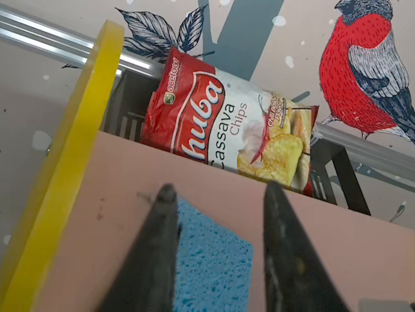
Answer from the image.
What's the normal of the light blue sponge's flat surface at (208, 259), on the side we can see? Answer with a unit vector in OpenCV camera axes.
x=0.44, y=-0.75, z=-0.50
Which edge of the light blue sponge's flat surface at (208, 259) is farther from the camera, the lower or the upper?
upper
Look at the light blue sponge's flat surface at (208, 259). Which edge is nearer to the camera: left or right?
left
